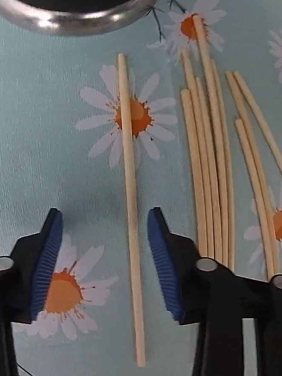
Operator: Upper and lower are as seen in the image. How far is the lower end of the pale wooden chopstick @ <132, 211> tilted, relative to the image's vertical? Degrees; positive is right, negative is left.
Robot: 4
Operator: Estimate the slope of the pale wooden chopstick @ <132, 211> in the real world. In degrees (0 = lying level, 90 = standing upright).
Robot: 0°
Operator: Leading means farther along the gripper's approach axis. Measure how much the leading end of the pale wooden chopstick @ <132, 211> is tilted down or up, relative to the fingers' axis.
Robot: up by 72°
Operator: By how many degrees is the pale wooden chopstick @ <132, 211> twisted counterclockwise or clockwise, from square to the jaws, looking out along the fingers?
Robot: counterclockwise by 5°
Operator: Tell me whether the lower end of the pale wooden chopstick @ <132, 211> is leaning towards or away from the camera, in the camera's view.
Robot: away
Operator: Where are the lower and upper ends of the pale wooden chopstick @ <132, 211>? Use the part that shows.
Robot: <139, 366> and <119, 53>
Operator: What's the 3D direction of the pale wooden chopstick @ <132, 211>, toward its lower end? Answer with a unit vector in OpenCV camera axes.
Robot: (0.07, 0.99, 0.12)
